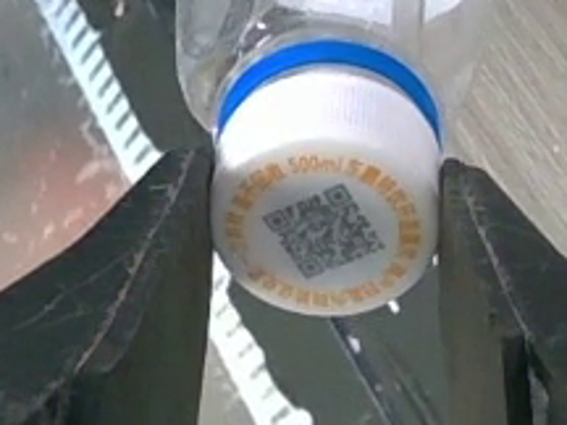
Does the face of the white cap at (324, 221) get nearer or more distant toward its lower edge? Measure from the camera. more distant
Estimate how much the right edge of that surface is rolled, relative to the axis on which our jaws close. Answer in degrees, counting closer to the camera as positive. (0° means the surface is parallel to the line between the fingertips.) 3
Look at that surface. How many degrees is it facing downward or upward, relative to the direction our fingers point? 21° up
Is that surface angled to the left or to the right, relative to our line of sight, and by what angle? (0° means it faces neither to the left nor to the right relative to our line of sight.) 5° left
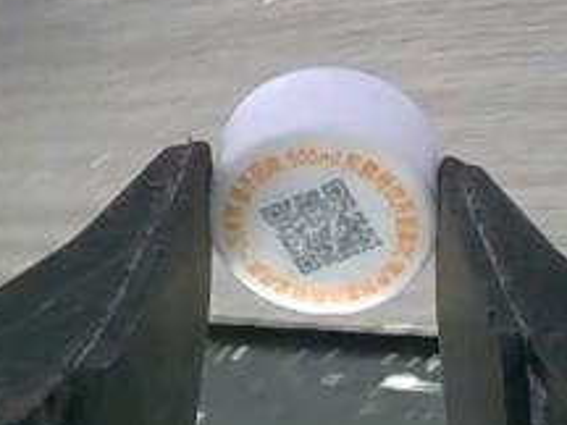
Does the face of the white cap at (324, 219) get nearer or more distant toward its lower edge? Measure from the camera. more distant
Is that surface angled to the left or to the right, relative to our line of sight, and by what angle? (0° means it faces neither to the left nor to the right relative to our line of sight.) 6° left
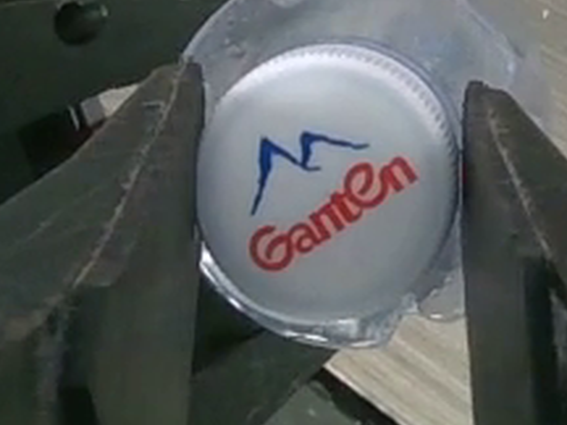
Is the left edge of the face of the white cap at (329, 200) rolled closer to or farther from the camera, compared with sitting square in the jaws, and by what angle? 3° farther
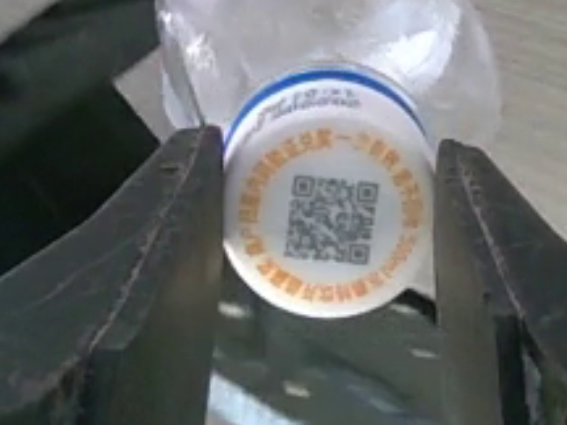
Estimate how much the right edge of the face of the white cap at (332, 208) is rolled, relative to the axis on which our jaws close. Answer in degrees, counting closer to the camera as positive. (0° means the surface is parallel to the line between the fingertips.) -2
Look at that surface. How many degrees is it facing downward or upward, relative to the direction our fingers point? 42° up
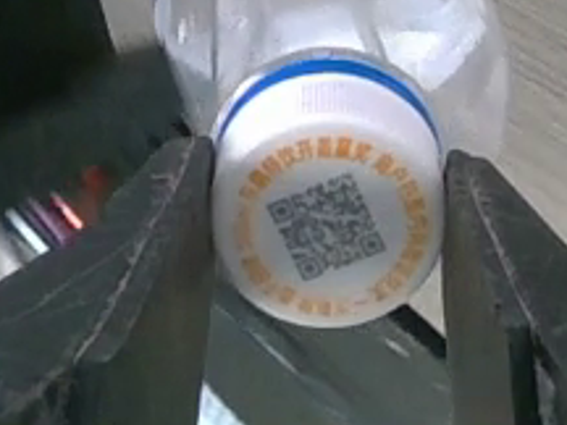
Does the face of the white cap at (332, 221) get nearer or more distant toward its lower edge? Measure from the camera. more distant
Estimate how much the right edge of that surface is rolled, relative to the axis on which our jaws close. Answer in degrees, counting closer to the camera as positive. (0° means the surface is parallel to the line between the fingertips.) -5
